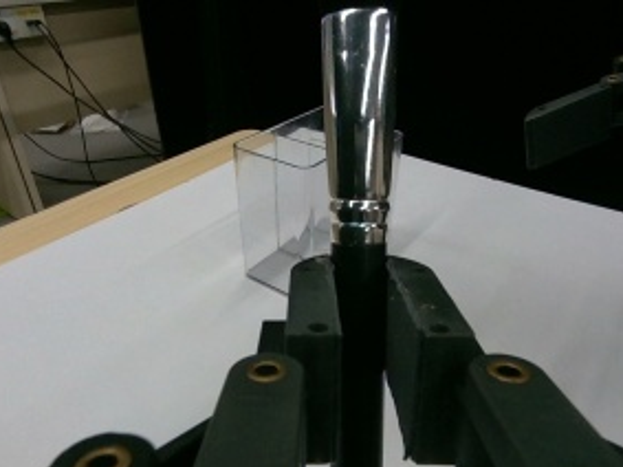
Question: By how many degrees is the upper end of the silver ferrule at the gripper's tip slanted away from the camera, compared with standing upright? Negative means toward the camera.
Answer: 25

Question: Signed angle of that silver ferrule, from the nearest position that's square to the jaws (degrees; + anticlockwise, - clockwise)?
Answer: 1

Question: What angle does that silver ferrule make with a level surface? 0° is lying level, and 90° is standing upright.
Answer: 65 degrees.

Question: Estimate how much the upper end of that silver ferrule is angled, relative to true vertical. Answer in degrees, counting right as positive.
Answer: -4

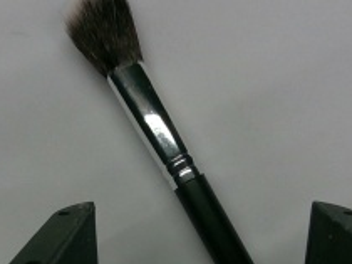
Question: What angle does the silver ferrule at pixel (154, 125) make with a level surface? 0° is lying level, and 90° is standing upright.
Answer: 1 degree.

